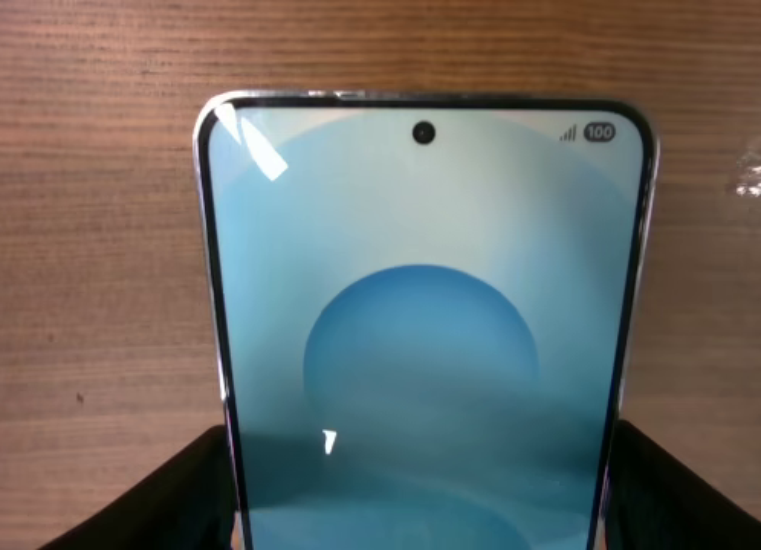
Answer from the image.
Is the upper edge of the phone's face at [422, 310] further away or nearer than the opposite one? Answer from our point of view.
nearer
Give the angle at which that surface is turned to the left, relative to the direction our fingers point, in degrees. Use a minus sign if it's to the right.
0
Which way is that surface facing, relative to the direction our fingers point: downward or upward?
upward
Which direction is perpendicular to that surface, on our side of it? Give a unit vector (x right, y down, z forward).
(-0.08, 0.28, -0.96)
